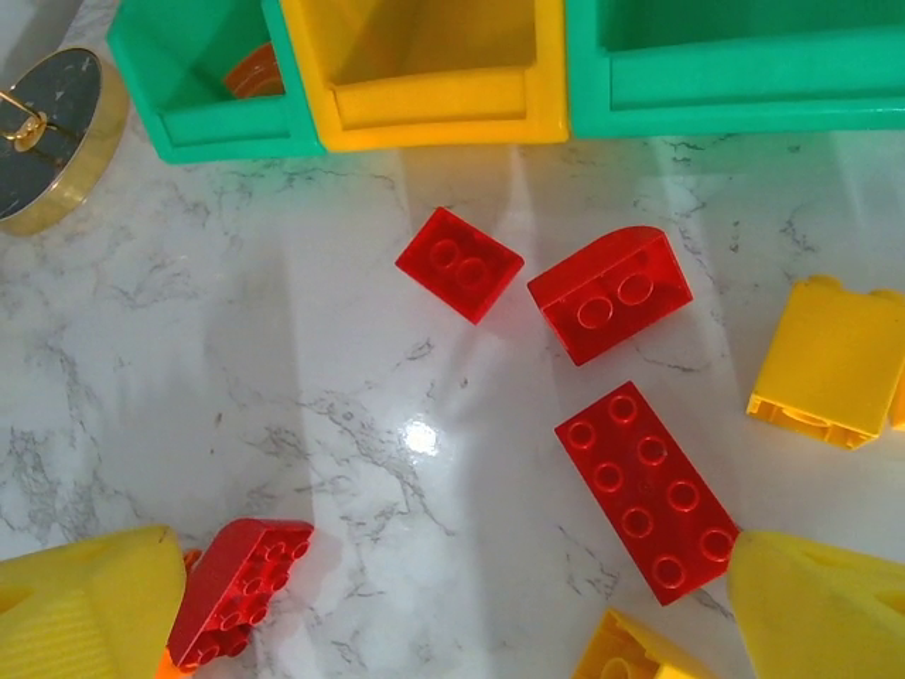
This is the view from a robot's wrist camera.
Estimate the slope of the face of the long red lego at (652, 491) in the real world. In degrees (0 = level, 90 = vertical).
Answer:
2 deg
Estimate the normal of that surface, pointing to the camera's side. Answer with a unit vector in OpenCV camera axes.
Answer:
[-0.39, -0.34, -0.86]
